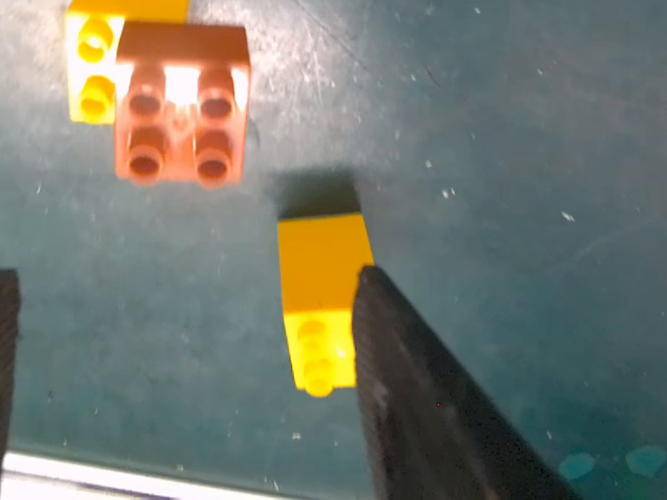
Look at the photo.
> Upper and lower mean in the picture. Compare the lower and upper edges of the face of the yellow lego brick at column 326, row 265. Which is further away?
Upper
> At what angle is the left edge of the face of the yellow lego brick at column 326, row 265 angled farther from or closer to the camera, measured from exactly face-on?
2 deg farther
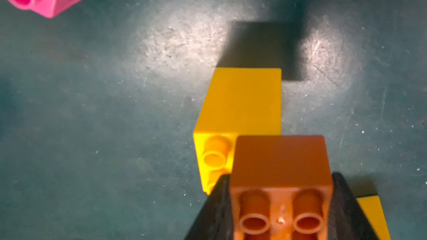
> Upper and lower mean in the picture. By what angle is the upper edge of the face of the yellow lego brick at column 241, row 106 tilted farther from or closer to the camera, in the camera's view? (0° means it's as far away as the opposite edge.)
44 deg farther
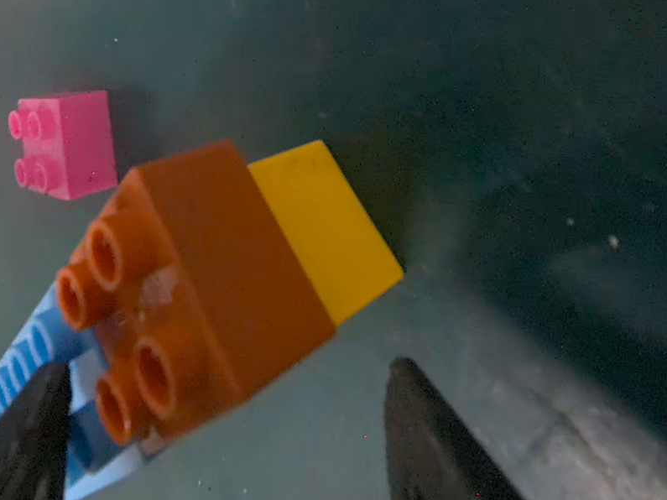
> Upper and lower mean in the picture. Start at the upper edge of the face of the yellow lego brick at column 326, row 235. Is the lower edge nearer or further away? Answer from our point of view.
Nearer
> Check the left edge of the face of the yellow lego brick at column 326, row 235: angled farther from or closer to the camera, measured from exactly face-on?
Closer
